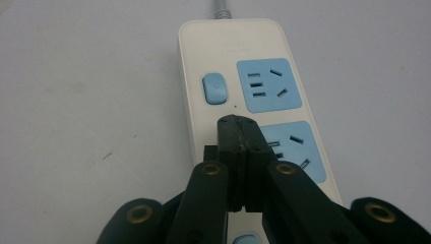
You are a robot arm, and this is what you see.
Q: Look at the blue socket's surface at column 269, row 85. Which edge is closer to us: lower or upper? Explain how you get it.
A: Normal (right, down, forward): (0.15, -0.35, -0.93)
Result: the lower edge
